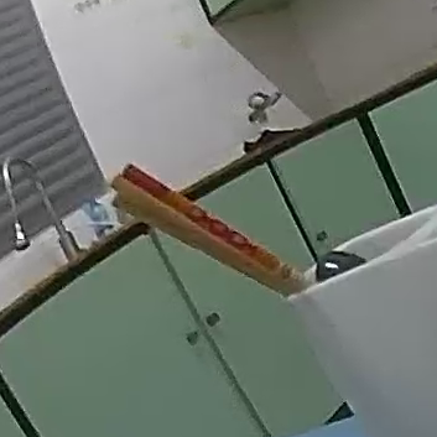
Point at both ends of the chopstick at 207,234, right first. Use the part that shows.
303,291 and 113,178
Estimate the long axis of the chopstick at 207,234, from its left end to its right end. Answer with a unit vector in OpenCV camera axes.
[0.84, 0.52, 0.11]
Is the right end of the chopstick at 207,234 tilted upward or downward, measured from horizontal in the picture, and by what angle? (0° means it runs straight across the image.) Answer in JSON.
{"direction": "down", "degrees": 31}
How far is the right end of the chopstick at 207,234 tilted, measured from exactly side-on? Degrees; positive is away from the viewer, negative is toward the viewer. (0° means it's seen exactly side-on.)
6
